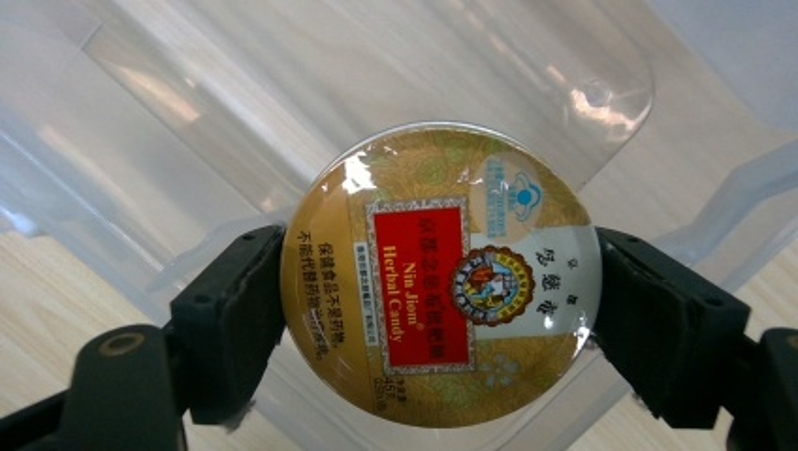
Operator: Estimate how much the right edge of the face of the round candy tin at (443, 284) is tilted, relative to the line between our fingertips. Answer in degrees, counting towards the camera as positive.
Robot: 3
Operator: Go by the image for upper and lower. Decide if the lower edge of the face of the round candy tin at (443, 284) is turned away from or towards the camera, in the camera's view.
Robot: away from the camera
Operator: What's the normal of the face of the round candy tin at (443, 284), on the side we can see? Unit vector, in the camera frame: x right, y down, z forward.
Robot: x=-0.05, y=0.12, z=-0.99
